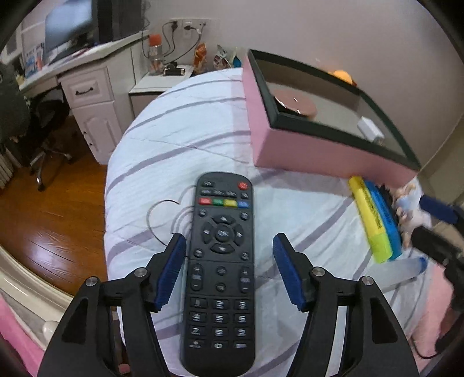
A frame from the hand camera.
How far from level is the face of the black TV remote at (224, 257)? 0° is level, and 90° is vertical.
2 degrees
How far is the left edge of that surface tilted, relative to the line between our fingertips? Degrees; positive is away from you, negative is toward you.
-5
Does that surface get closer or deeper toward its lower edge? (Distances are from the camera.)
closer
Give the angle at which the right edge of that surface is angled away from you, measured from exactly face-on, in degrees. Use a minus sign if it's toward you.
5
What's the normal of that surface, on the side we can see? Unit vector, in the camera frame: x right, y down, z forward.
[0.12, -0.54, -0.83]
